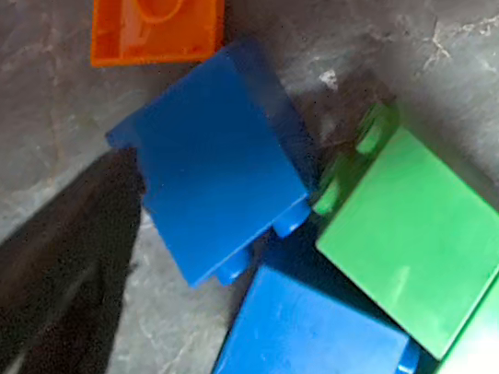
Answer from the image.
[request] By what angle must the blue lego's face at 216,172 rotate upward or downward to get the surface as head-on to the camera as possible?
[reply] Turn it 16° up
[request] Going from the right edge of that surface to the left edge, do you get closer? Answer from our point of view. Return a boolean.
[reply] False
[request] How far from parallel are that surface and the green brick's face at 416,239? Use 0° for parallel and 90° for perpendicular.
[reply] 1°
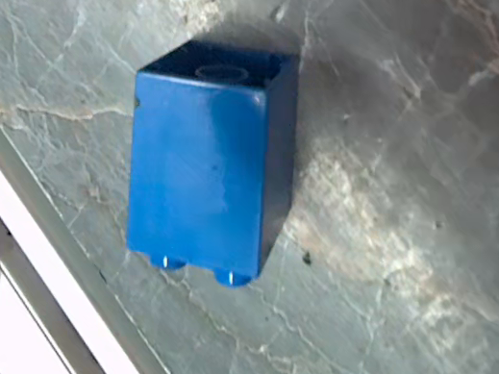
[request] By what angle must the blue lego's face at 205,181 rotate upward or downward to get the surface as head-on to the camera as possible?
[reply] Turn it 22° up
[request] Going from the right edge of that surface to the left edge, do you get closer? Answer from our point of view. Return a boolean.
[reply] False
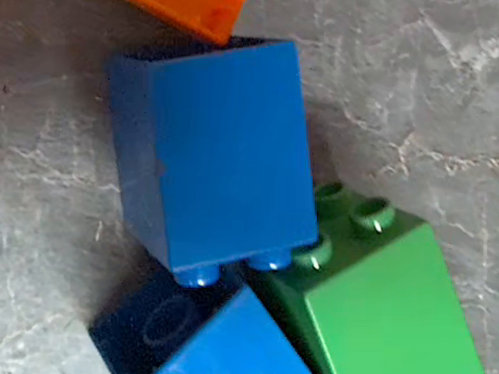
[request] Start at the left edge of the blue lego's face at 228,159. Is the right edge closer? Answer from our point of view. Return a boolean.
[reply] False
